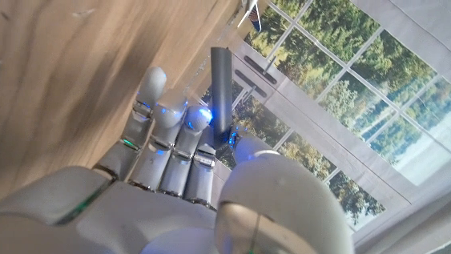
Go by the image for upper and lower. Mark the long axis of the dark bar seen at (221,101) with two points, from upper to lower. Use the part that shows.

(222,47) and (221,148)

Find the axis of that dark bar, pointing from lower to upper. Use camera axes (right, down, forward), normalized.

x=0.00, y=-0.99, z=-0.10

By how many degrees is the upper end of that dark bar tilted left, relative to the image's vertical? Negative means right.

0

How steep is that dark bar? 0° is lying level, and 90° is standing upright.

41°

